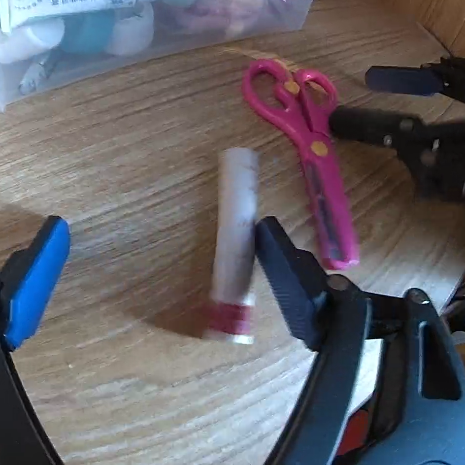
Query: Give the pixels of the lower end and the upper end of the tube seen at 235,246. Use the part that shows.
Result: 226,343 and 238,147
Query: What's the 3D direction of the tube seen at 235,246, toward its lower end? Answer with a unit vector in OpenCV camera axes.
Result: [-0.04, 0.95, -0.30]
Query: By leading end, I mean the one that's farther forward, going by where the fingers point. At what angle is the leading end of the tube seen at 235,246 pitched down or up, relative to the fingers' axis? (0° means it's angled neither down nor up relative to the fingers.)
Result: Up by 42 degrees
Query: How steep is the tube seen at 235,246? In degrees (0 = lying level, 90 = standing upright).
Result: 3 degrees
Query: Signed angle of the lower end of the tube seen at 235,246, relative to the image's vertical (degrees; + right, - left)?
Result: -4
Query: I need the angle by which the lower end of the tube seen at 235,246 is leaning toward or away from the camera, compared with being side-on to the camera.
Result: Toward the camera by 16 degrees
